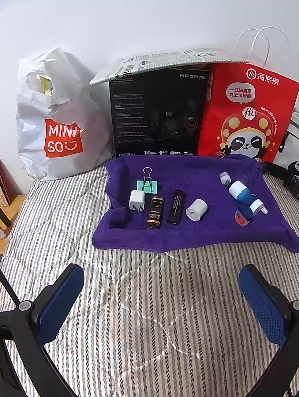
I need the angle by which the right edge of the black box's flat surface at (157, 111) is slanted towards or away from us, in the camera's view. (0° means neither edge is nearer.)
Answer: Away by 3°
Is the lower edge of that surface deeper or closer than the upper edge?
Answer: Deeper
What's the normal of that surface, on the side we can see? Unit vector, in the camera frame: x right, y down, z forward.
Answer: [0.03, 0.72, -0.70]
